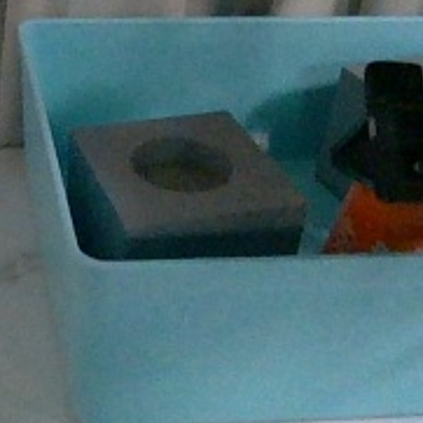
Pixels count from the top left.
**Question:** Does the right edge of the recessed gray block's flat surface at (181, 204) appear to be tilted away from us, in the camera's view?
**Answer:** yes

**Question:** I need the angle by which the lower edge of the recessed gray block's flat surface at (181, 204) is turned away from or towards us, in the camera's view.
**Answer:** towards us by 54 deg

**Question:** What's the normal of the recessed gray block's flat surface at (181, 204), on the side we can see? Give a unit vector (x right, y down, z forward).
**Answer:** [0.13, -0.79, -0.59]

